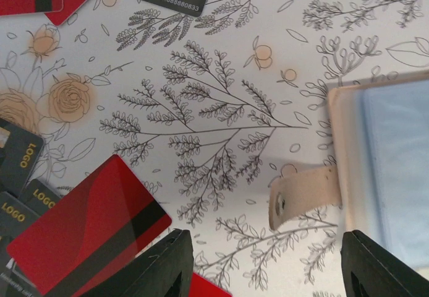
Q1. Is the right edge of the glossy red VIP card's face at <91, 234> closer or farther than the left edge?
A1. Closer.

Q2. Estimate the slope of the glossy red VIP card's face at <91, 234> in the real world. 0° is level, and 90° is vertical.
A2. 1°.

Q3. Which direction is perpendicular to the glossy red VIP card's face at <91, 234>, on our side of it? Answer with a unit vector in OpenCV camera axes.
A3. [-0.21, -0.02, -0.98]

